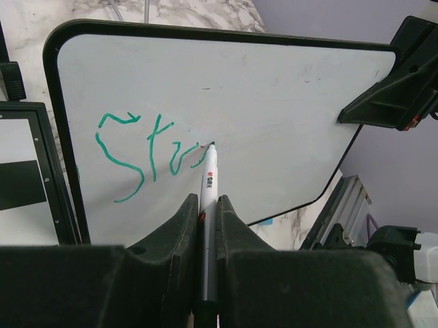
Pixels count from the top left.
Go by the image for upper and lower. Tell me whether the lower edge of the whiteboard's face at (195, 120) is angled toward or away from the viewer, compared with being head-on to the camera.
away

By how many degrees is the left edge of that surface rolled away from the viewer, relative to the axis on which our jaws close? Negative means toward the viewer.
-29

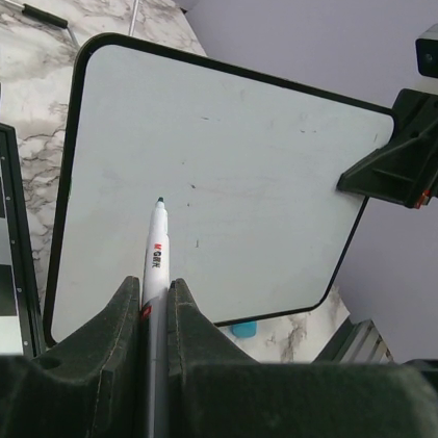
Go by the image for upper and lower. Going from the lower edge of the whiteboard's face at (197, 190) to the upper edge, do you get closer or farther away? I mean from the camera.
closer

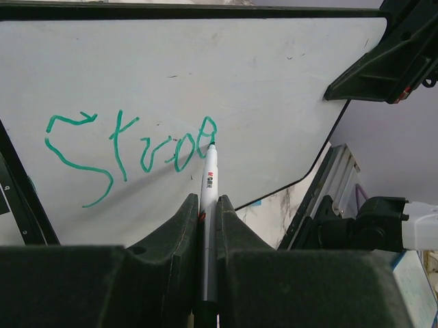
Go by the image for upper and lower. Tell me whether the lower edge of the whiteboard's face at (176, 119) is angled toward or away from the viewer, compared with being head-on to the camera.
away

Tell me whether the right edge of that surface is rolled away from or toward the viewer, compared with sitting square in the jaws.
away

